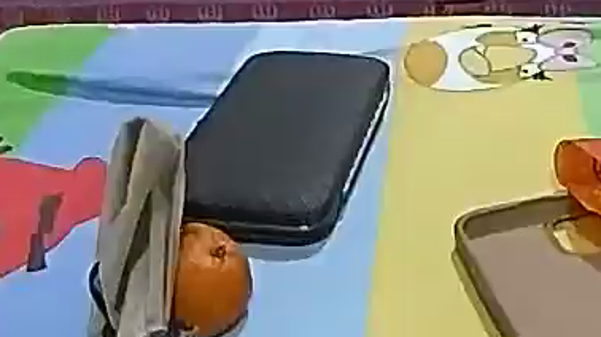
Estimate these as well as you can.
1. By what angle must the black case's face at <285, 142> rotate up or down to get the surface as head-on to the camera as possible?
turn it 60 degrees down
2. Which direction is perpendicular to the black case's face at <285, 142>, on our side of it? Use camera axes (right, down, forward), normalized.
x=-0.05, y=-0.85, z=-0.52
